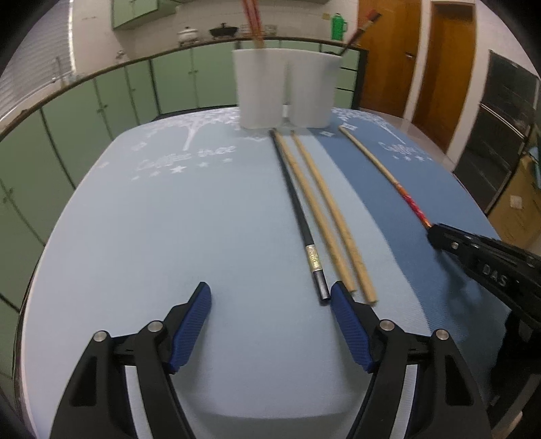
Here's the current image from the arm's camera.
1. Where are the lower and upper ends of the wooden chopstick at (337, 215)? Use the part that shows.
(373, 303) and (291, 131)
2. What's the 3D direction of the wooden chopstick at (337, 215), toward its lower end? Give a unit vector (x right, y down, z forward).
(0.15, 0.73, -0.67)
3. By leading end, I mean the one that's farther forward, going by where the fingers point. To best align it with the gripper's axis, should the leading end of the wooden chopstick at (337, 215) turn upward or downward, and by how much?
Turn it 35 degrees down
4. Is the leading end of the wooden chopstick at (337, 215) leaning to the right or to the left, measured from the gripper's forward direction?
Left
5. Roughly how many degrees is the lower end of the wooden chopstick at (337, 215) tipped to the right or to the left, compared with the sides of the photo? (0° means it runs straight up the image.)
25 degrees right
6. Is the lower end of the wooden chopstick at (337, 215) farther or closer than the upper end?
Closer
